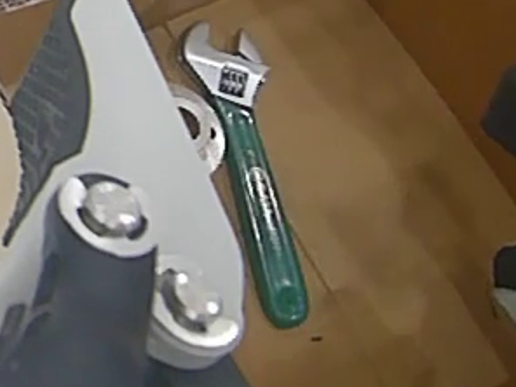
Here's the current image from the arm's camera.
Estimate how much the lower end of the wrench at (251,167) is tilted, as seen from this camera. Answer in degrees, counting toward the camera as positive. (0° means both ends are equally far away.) 8
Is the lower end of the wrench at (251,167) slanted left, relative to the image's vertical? no
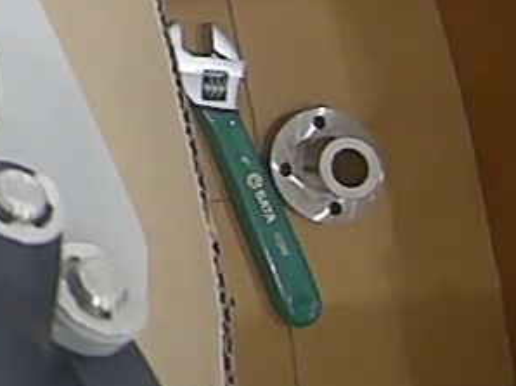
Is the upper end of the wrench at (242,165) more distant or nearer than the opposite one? nearer
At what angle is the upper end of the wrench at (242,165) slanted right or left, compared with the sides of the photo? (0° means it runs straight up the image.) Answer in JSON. {"direction": "left", "degrees": 21}
